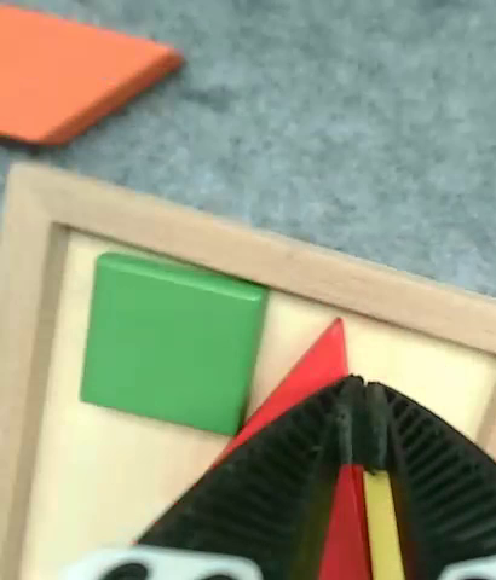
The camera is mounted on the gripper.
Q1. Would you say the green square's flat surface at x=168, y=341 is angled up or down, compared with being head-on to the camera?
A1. Down.

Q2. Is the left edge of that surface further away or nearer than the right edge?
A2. Further away.

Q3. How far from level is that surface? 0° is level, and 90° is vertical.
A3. 1°.

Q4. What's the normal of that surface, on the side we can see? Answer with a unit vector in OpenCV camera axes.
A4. [-0.26, 0.23, -0.94]

